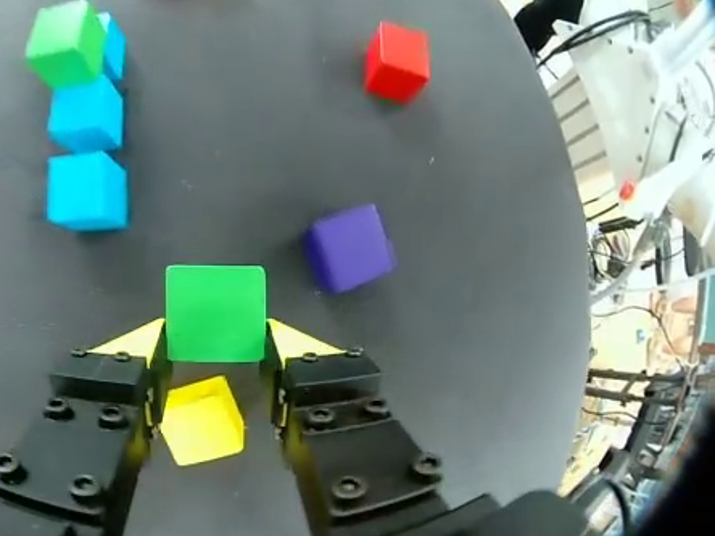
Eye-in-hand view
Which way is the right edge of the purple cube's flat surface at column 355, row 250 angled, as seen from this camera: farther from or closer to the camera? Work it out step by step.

Normal (right, down, forward): (0.31, -0.02, -0.95)
Result: farther

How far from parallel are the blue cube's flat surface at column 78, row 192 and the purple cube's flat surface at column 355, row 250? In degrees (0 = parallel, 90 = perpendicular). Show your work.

Normal (right, down, forward): (0.34, -0.04, -0.94)
Other normal: (0.31, -0.02, -0.95)
Result: 2°

